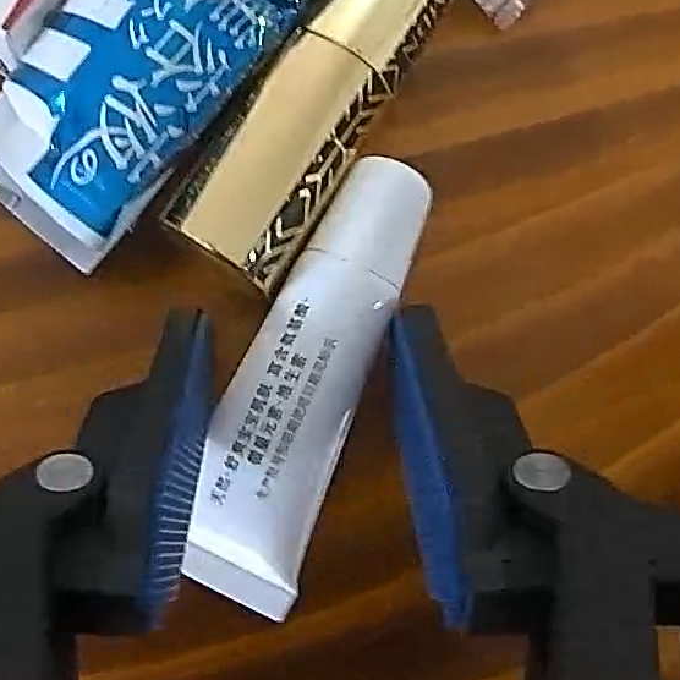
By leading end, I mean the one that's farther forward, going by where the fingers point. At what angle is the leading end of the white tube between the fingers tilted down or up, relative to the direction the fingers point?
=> 49 degrees up
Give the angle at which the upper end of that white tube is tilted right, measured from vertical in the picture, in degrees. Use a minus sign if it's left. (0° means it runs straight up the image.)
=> 21
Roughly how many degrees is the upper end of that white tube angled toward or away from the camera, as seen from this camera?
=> 9 degrees away
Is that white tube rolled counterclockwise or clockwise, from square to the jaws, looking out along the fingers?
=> clockwise
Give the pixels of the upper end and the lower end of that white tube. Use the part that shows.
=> (x=386, y=157) and (x=218, y=599)
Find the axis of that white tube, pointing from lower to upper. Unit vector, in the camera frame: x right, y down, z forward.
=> (0.33, -0.92, 0.20)
